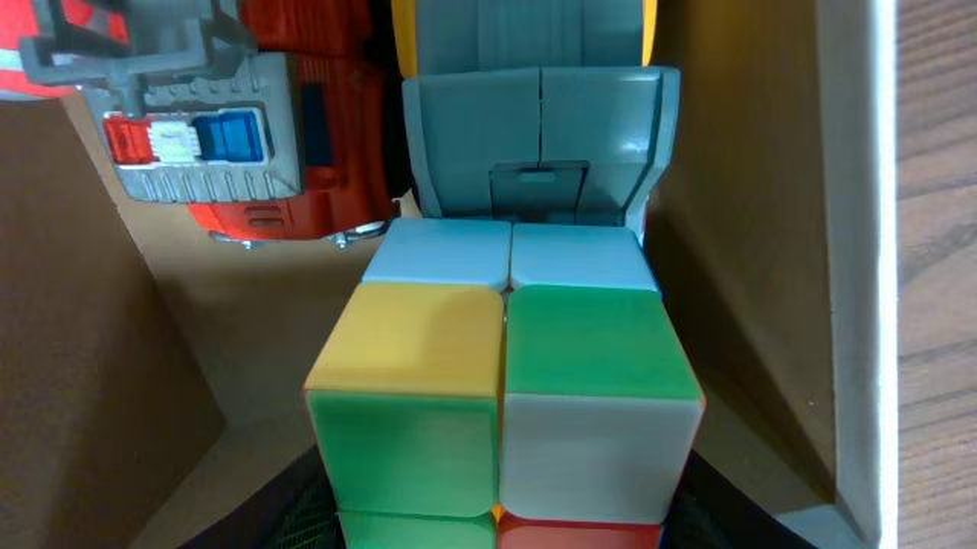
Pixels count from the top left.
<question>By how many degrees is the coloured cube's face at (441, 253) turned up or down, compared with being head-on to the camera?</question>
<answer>57 degrees up.</answer>
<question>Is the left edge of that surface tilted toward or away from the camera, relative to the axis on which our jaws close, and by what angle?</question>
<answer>1 degree away.</answer>
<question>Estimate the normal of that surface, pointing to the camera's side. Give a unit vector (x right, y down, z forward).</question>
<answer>x=-0.02, y=-0.81, z=-0.58</answer>
